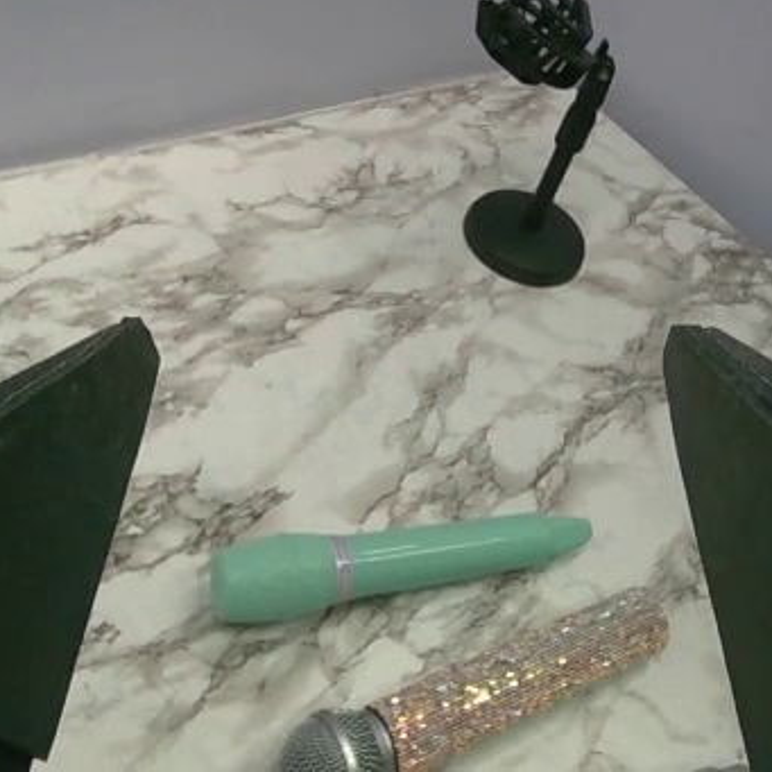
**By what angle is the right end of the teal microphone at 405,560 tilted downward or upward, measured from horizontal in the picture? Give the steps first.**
Ends: right 590,529; left 212,591
Result: 9 degrees upward.

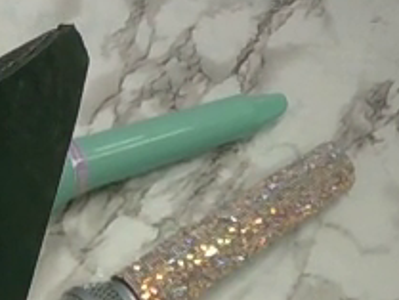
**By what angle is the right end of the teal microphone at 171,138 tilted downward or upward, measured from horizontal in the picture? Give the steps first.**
Ends: right 287,101; left 46,177
Result: 18 degrees upward.

